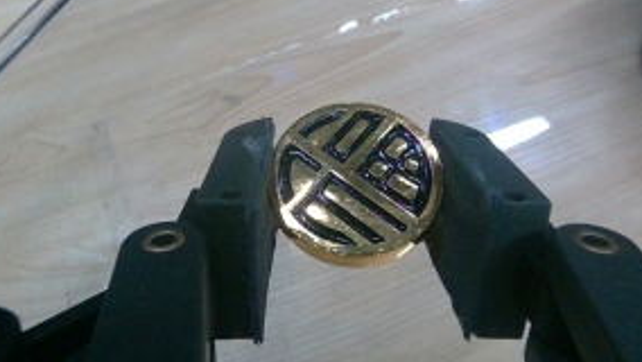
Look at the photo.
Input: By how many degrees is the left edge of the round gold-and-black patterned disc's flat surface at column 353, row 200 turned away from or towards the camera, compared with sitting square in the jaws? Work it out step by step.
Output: Normal (right, down, forward): (-0.02, -0.35, -0.94)
Line between the fingertips: (1.00, 0.00, 0.03)
Result: away by 3°
